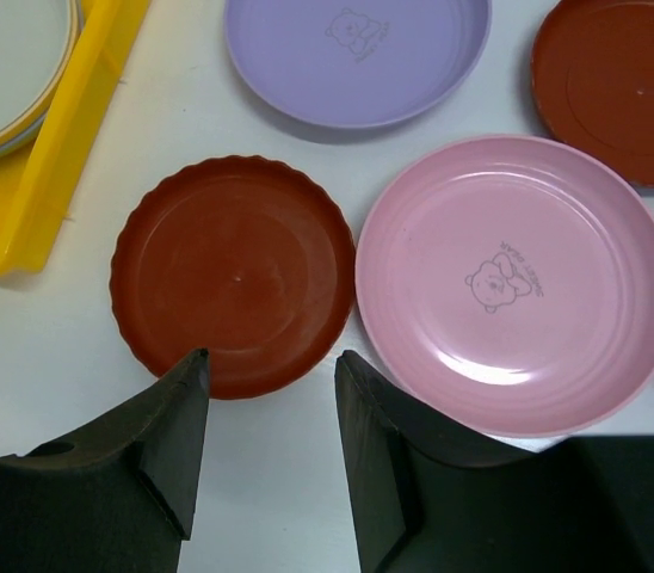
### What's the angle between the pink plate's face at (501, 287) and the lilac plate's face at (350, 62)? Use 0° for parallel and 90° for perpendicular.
0 deg

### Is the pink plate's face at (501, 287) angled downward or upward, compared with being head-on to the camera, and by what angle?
14 deg up

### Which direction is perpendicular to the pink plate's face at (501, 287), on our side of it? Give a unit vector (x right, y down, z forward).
[0.01, -0.23, -0.97]

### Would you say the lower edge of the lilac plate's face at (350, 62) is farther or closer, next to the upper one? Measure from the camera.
Closer

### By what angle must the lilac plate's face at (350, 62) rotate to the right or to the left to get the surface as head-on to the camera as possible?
Turn it 3 deg left

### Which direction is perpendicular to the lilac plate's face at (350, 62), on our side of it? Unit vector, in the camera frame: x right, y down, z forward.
[0.01, -0.22, -0.97]

